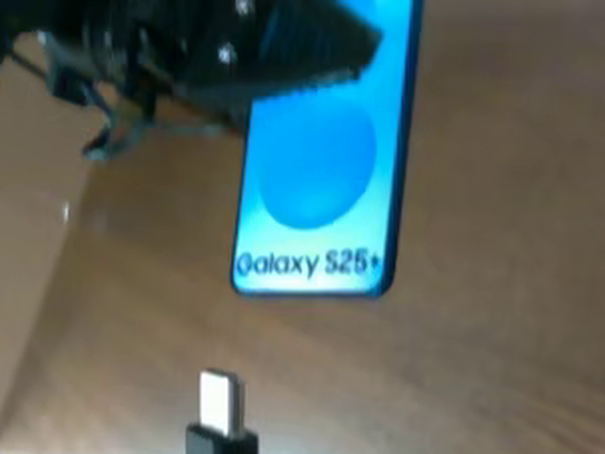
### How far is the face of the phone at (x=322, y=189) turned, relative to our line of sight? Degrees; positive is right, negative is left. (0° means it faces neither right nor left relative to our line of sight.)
-30

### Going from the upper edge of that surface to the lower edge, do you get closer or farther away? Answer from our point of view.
Closer

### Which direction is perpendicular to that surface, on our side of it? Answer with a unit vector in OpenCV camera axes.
x=-0.51, y=-0.22, z=-0.83

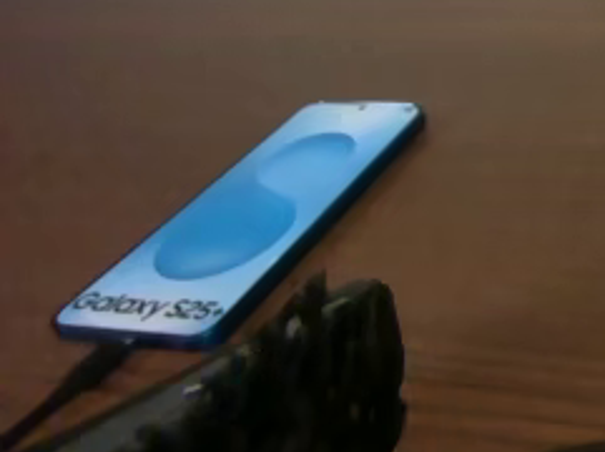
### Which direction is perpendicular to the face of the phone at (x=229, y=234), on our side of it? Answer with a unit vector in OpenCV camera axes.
x=-0.34, y=-0.77, z=-0.54

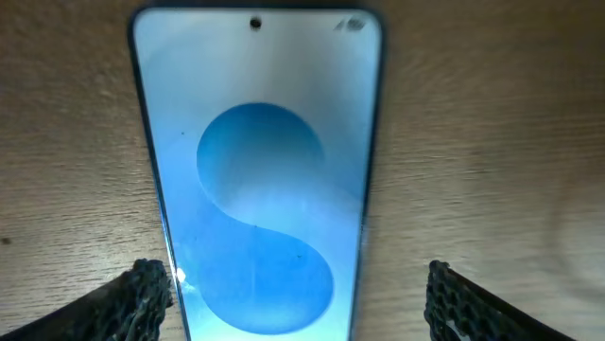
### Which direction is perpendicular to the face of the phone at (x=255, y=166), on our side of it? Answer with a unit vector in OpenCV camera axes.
x=0.02, y=0.35, z=-0.94

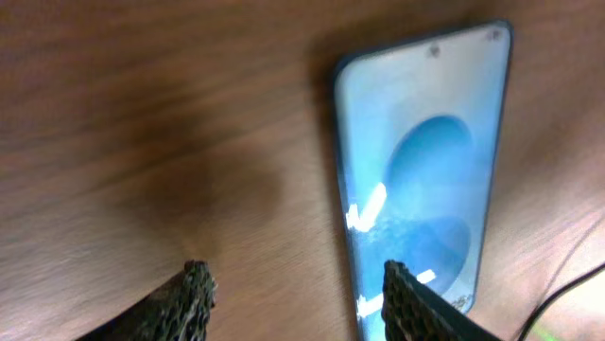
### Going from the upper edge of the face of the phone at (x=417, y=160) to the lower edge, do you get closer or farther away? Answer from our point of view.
Farther away

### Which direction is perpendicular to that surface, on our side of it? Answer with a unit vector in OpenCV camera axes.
x=0.40, y=0.34, z=-0.85

